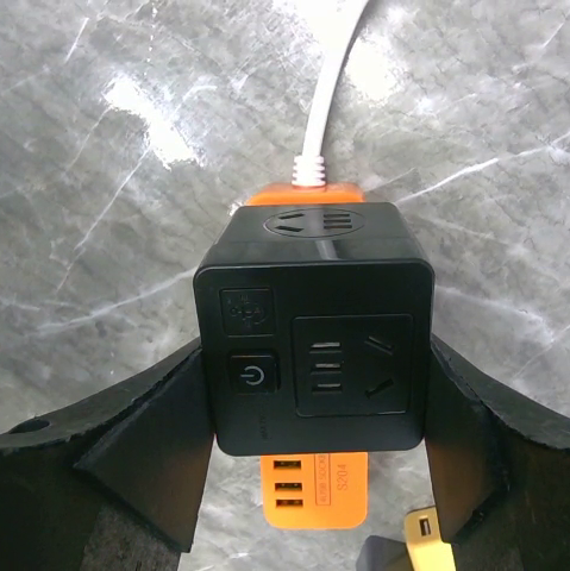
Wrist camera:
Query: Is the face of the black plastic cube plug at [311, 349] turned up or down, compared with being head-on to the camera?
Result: down
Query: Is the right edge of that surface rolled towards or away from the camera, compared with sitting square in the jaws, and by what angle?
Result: away by 2 degrees
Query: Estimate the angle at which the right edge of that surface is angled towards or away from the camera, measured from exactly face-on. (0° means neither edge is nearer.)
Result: towards by 1 degree
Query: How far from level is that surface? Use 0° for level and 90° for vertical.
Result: 5 degrees
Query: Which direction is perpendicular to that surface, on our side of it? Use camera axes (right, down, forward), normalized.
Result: [-0.08, 0.37, -0.92]
